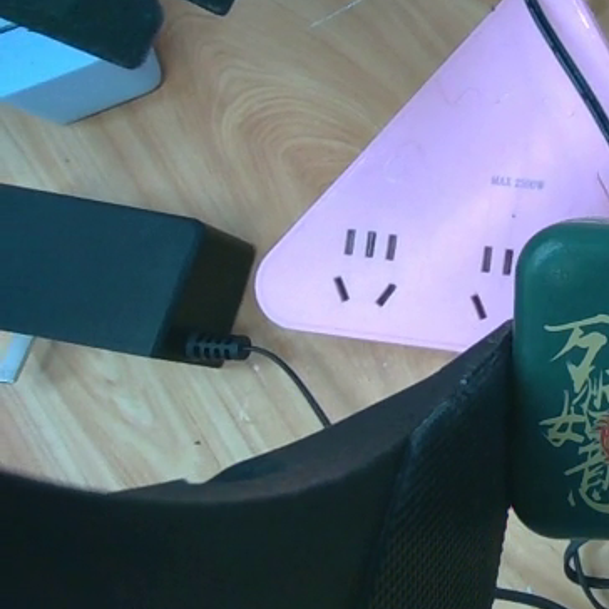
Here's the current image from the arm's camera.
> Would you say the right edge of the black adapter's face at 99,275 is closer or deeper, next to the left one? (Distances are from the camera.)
closer
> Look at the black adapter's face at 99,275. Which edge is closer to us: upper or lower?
lower
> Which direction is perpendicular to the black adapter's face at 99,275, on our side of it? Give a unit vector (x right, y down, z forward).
[-0.45, -0.19, -0.87]
